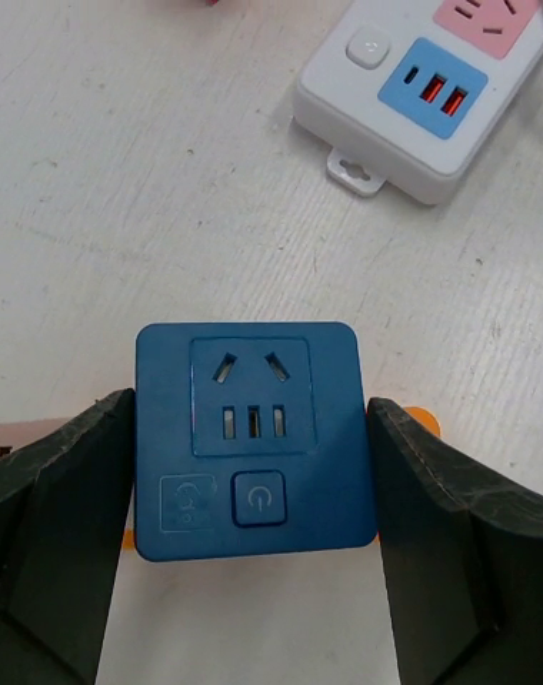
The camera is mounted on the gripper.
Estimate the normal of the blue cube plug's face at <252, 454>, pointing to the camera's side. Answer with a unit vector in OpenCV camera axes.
x=0.11, y=-0.36, z=-0.93

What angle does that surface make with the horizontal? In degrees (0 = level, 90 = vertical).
15 deg

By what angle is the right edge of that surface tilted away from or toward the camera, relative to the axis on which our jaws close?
Away by 7 deg

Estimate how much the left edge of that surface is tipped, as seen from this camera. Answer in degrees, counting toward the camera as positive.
4

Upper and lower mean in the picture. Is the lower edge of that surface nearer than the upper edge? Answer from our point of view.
Yes

